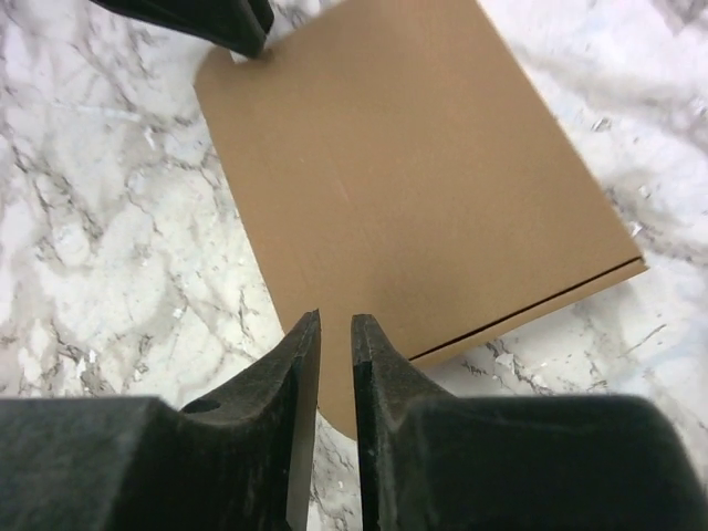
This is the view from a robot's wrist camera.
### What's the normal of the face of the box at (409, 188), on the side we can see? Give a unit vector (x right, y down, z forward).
[-0.24, -0.19, -0.95]

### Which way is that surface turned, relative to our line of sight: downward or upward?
up

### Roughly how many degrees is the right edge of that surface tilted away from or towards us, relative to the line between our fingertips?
towards by 15 degrees

